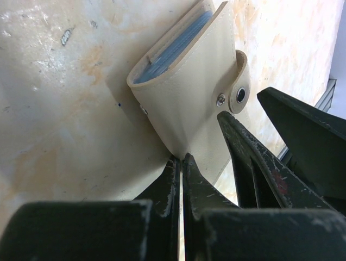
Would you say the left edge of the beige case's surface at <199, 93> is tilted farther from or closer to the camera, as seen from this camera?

closer to the camera

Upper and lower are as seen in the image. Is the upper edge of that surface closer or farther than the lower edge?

closer

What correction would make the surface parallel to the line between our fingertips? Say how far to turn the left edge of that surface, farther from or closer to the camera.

turn it farther from the camera by 51°

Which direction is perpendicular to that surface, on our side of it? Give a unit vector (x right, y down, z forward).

[0.76, 0.32, -0.57]

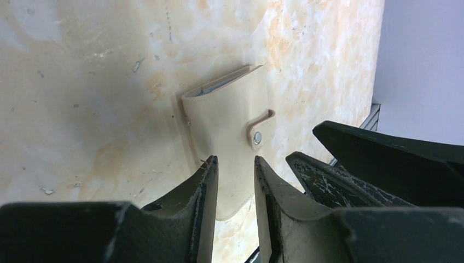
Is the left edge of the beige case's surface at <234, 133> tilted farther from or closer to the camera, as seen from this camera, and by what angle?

closer to the camera by 49°

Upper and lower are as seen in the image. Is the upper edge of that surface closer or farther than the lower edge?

closer

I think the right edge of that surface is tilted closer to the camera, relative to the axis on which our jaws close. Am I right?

nope

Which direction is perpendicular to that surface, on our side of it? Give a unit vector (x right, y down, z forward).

[0.72, 0.24, -0.65]

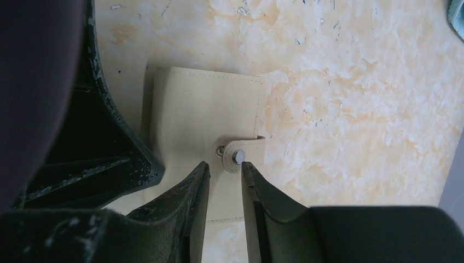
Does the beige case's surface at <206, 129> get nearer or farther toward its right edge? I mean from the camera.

farther

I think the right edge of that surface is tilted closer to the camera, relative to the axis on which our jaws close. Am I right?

nope

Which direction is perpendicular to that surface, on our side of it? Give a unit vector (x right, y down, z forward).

[0.38, 0.20, -0.91]

